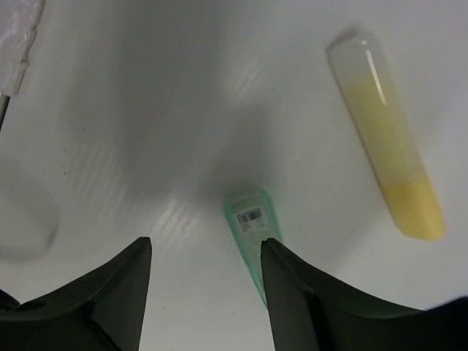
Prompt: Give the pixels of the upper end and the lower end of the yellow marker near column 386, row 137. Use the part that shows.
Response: column 344, row 34 and column 427, row 241

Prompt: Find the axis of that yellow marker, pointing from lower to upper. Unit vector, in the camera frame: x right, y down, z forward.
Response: [-0.47, -0.86, -0.21]

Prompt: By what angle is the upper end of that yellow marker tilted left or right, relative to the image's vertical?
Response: 22 deg left

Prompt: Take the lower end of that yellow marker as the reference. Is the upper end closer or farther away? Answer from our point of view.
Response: closer

